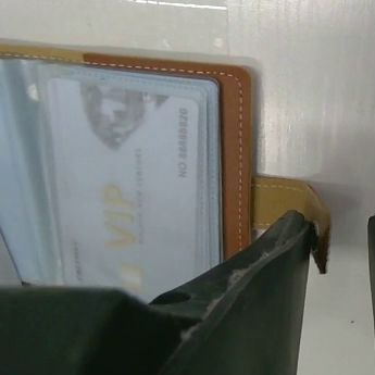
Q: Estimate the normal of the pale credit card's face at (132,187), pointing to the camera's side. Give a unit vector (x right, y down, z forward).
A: [-0.36, 0.37, -0.86]
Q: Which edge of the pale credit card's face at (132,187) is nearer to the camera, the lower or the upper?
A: Upper.
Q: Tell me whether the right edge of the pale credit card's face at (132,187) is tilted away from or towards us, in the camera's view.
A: Towards.
